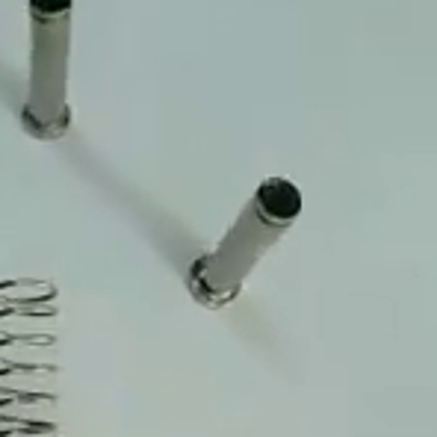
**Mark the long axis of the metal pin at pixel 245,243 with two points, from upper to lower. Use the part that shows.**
290,185 and 198,299

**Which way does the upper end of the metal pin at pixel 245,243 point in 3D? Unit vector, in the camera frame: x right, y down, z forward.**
[0.33, -0.47, -0.82]

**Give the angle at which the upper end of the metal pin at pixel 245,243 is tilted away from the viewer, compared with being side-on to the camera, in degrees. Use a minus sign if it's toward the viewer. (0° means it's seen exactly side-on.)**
-56

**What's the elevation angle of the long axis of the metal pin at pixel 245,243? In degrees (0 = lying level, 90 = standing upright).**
86 deg

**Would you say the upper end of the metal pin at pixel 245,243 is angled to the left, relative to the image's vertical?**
no

